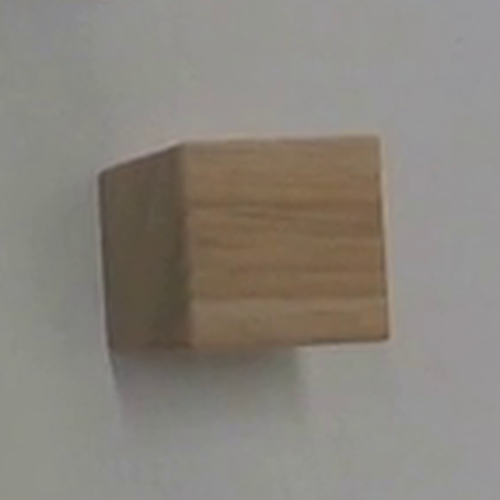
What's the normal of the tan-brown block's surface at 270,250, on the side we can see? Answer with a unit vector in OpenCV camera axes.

x=0.44, y=-0.07, z=-0.89

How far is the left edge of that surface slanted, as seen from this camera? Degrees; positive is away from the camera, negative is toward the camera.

-27

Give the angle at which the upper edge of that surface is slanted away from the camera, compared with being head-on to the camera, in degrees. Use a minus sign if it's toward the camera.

5

